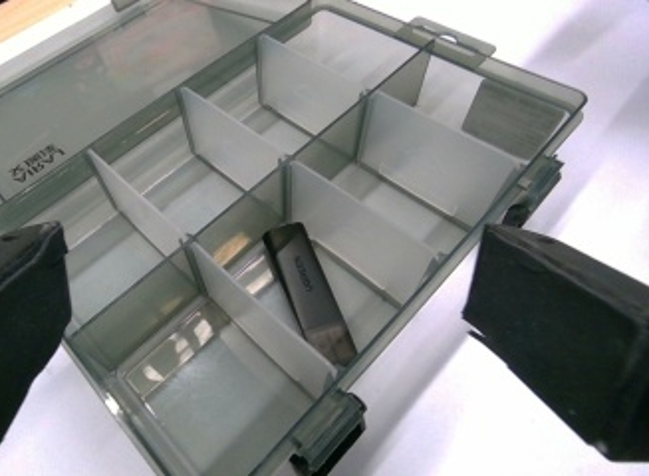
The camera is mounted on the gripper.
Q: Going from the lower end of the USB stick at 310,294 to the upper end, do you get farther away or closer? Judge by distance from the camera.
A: farther away
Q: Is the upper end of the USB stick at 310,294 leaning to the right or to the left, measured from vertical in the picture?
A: left
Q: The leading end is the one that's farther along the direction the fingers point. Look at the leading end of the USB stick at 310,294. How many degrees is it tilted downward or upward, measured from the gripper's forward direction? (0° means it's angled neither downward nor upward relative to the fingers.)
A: up by 39 degrees
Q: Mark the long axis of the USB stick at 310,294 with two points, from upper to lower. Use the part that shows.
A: 280,225 and 341,367
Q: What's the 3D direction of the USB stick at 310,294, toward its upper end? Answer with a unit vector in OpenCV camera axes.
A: (-0.39, -0.80, 0.46)
